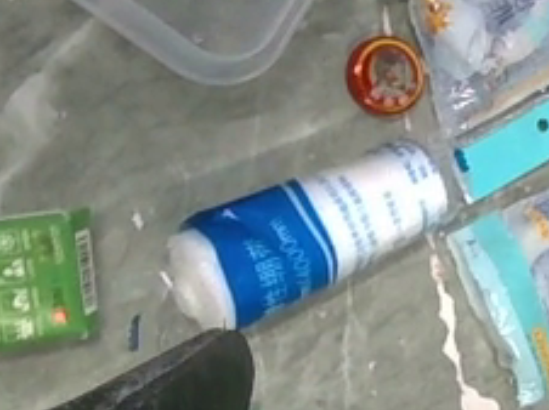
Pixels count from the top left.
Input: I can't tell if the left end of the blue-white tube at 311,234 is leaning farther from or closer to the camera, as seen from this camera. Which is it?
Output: Closer
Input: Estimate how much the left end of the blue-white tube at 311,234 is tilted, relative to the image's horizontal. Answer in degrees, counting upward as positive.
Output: -25
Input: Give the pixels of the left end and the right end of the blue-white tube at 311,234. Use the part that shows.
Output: 175,297 and 441,175
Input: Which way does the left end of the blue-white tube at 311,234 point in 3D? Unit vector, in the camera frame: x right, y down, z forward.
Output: x=-0.87, y=0.39, z=-0.32
